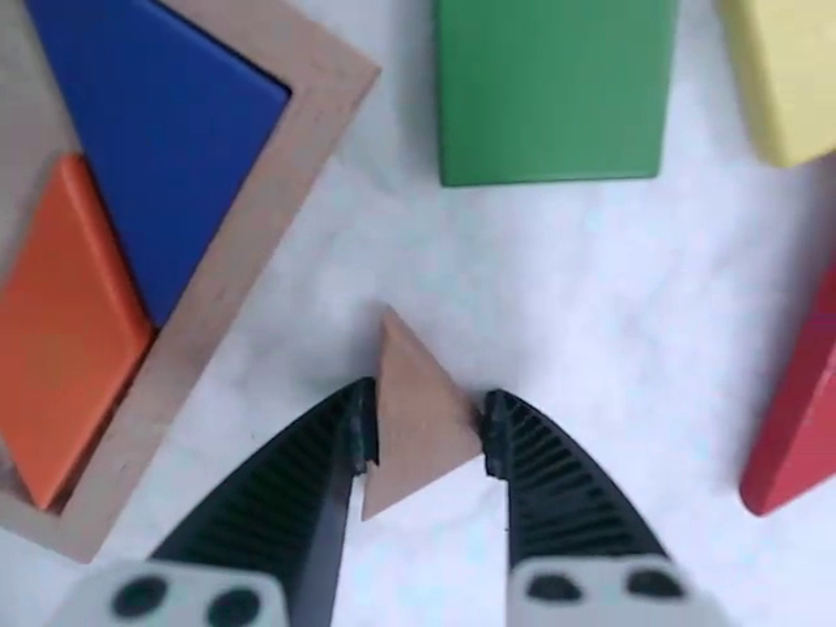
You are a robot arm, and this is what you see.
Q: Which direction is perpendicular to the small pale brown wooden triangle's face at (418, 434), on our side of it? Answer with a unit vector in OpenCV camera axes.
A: x=-0.03, y=0.38, z=-0.92
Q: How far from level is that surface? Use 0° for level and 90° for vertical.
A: 1°
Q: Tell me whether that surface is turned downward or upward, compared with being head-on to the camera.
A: Down
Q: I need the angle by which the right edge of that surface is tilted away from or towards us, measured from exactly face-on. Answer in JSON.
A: {"direction": "towards", "degrees": 2}
